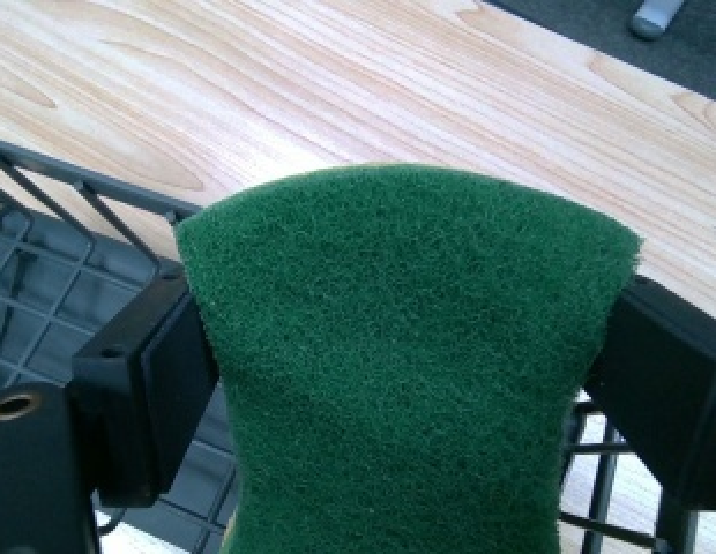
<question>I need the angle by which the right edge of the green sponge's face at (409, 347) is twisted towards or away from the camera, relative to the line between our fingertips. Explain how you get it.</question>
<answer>Normal (right, down, forward): [-0.01, 0.07, -1.00]
Line between the fingertips: [1.00, 0.01, 0.01]
Result: Towards by 1°.</answer>
